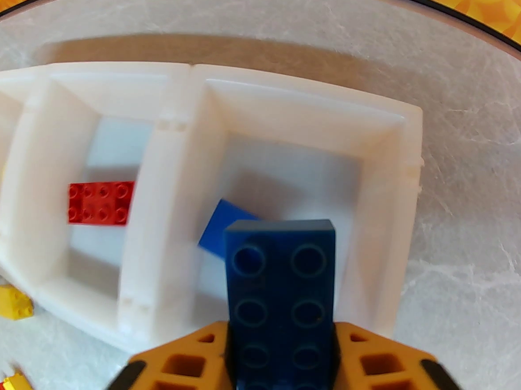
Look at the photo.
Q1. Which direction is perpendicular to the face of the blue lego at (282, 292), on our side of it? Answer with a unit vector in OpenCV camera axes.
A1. (-0.08, -0.03, -1.00)

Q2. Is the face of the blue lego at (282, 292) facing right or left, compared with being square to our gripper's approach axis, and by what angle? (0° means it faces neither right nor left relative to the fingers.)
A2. left by 2 degrees

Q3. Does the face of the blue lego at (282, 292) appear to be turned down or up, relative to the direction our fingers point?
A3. up

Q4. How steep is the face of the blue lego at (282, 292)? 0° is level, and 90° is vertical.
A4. 6 degrees

